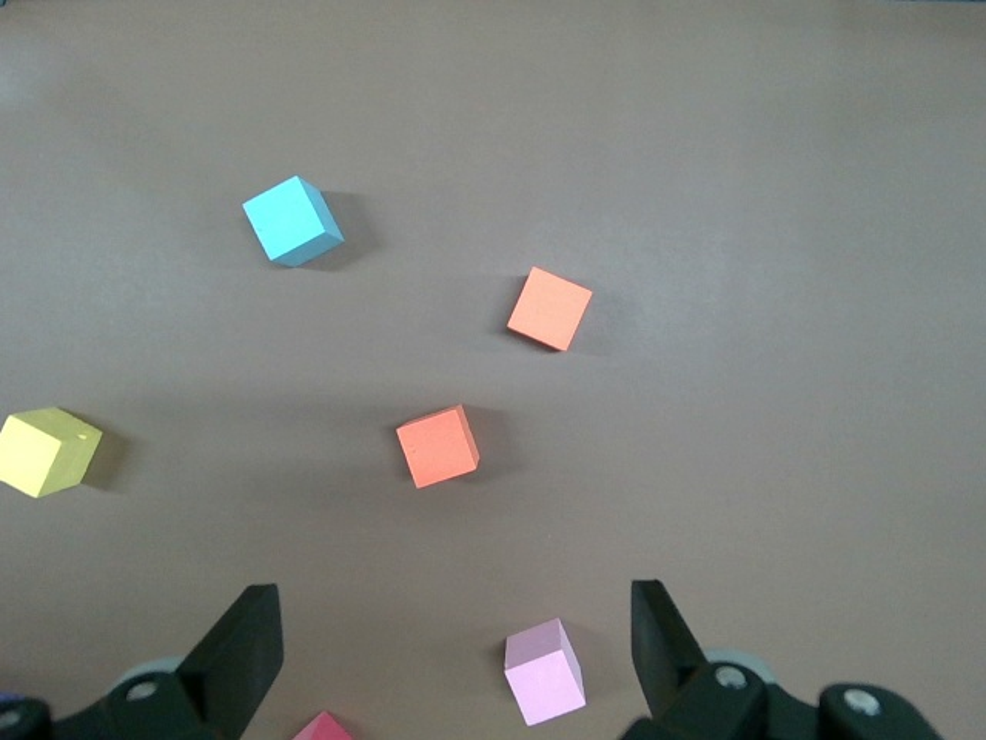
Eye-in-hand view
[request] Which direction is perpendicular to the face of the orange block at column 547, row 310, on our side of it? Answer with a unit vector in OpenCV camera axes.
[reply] (-0.07, 0.05, -1.00)
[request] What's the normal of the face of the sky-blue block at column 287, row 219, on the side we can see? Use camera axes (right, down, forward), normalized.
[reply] (-0.05, 0.06, -1.00)
